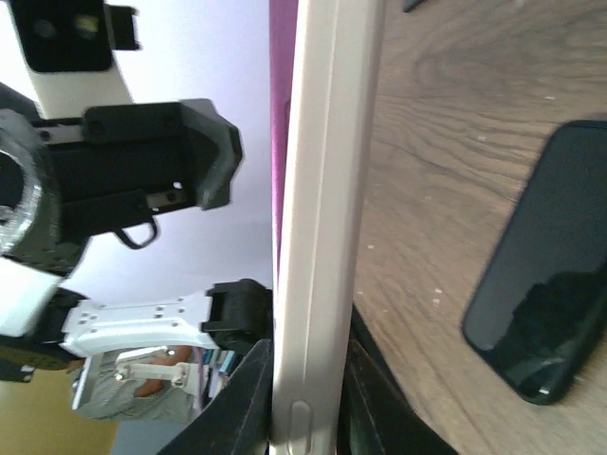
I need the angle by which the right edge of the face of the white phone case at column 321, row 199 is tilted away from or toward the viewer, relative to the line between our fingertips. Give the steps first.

Normal (right, down, forward): x=-0.02, y=0.23, z=-0.97
Line between the fingertips: x=1.00, y=0.00, z=-0.01
Result: 0°

